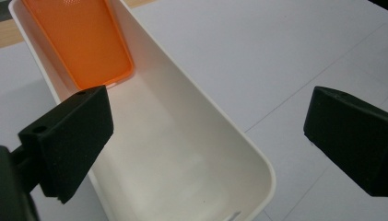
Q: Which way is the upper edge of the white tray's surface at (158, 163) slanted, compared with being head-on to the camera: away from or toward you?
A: Away from me.
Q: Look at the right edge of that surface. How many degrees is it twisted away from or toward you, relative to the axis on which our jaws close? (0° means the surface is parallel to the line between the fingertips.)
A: 5 degrees away from me.
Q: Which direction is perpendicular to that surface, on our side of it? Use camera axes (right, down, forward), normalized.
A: [0.08, -0.52, -0.85]
